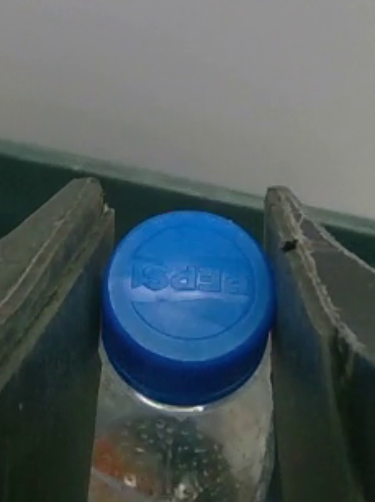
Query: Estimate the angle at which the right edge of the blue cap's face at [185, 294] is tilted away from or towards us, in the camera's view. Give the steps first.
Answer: Normal (right, down, forward): x=0.02, y=-0.53, z=-0.85
Result: away by 1°
